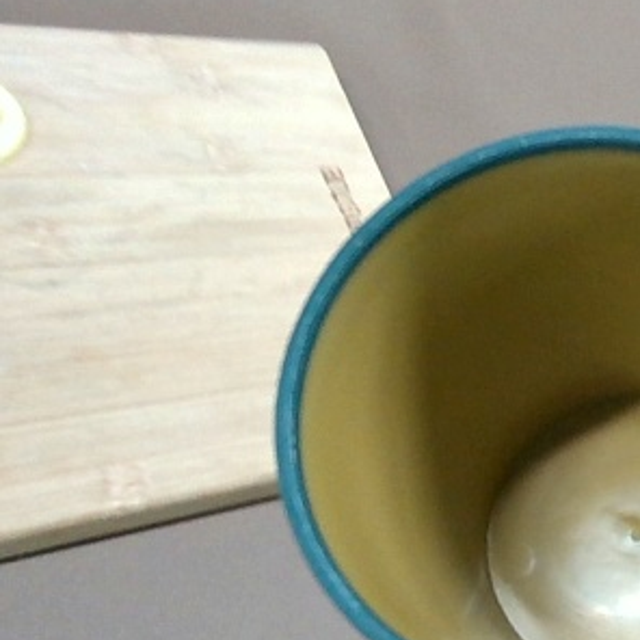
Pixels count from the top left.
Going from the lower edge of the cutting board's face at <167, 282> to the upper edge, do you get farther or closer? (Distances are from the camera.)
farther

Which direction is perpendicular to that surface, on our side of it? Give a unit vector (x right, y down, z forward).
x=0.11, y=-0.59, z=-0.80

